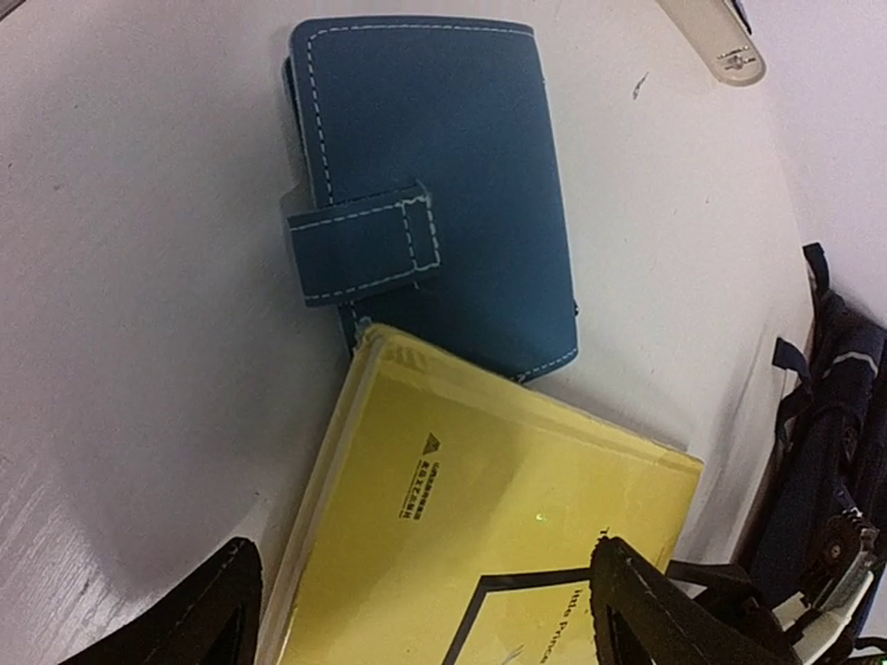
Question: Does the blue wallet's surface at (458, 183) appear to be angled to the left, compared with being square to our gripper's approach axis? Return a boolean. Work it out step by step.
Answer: Normal (right, down, forward): [0.54, 0.13, -0.83]
Fingers: [-0.02, -0.45, 0.89]
Result: False

